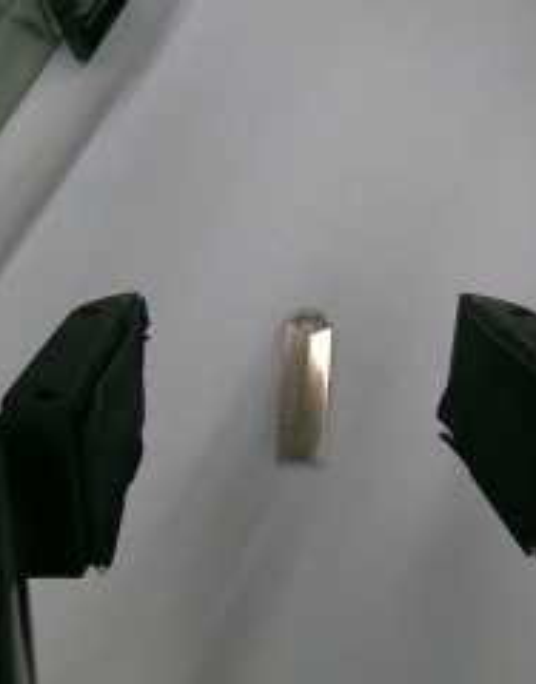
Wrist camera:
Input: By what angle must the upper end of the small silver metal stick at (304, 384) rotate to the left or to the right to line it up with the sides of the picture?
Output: Turn it 3 degrees left.
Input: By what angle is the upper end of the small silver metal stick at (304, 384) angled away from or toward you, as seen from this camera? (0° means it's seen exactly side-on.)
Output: 5 degrees away.
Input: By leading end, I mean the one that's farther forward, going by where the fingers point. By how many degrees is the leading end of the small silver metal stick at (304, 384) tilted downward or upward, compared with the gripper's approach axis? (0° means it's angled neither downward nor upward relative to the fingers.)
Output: 63 degrees up.
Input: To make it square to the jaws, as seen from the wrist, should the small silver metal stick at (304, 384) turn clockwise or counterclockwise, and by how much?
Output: Turn it 4 degrees CCW.
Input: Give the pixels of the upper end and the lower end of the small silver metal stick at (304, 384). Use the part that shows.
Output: (308, 311) and (300, 459)
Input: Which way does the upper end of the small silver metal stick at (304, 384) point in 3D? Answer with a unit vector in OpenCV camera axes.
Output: (0.06, -0.99, 0.15)
